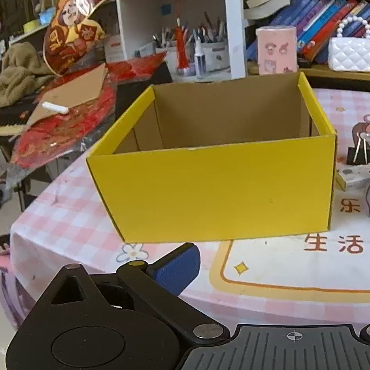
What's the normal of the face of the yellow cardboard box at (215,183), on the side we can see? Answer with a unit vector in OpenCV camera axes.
(-0.16, 0.61, -0.78)
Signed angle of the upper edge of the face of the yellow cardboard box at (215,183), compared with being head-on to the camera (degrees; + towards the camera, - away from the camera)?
37
